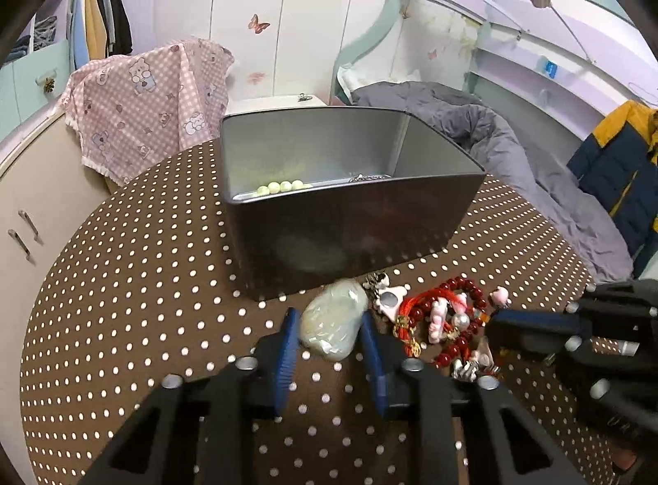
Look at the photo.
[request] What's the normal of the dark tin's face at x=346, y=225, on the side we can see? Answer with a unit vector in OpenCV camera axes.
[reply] x=0.35, y=0.72, z=-0.60
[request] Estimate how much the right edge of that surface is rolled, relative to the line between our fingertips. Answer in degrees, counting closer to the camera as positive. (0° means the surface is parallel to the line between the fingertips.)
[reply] -21
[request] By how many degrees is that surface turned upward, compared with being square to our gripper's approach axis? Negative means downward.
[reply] -37
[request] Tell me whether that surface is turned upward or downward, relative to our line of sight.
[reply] Down
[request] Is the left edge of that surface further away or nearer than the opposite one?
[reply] Nearer
